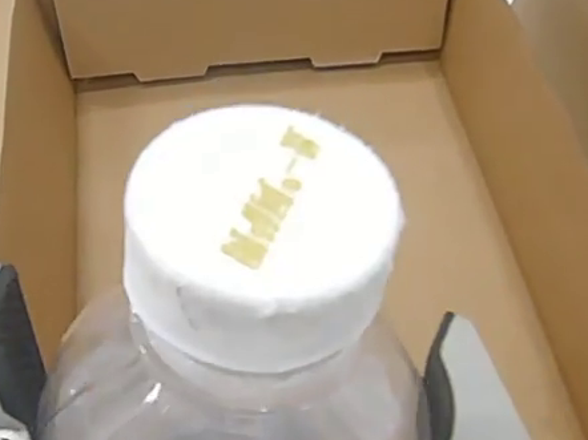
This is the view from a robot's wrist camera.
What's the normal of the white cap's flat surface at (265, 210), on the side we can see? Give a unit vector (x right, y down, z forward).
x=0.13, y=-0.63, z=-0.76
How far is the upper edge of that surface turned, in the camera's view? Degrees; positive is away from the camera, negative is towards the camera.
40
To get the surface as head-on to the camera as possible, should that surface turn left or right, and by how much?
turn it 7° left
